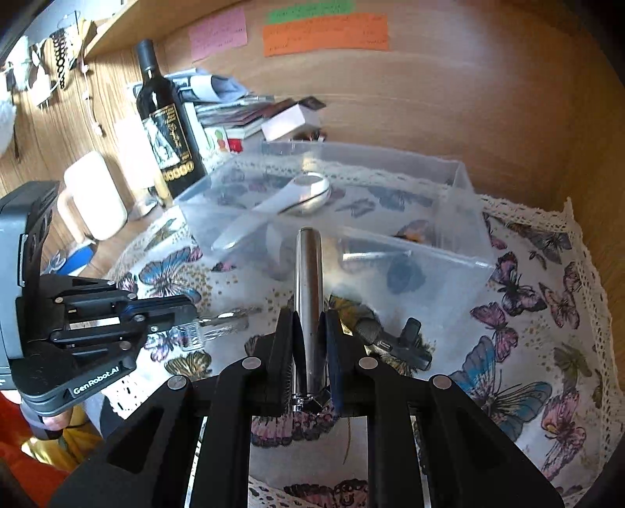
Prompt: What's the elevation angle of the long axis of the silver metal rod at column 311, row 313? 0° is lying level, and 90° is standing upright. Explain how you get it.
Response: Ends: lower column 316, row 399; upper column 305, row 227
Axis, upper to lower (right, down, forward): (0.06, 0.82, -0.57)
Up: (-0.08, -0.71, -0.70)
Result: 11 degrees

